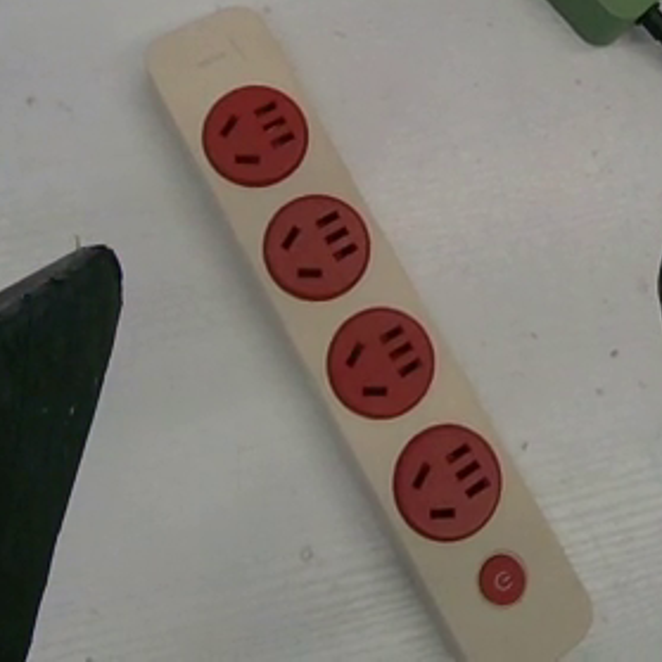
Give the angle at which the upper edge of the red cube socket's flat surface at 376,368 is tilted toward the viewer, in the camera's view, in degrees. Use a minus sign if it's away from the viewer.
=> -1
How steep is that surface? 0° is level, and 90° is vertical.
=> 2 degrees
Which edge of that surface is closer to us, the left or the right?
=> left
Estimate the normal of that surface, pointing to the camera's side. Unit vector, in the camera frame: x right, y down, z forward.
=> x=0.14, y=-0.06, z=-0.99
